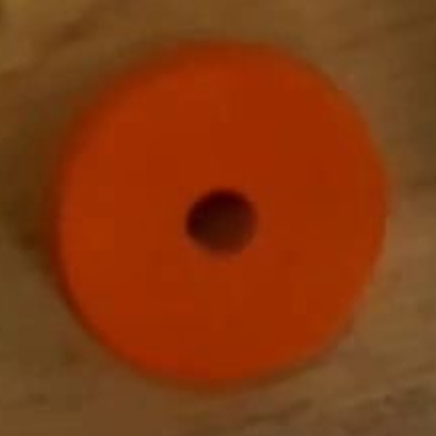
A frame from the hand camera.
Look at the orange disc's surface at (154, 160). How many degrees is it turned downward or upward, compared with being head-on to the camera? 17 degrees down
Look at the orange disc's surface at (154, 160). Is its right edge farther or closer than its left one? farther
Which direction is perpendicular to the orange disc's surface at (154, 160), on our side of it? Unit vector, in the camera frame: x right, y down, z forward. x=0.23, y=0.33, z=-0.92
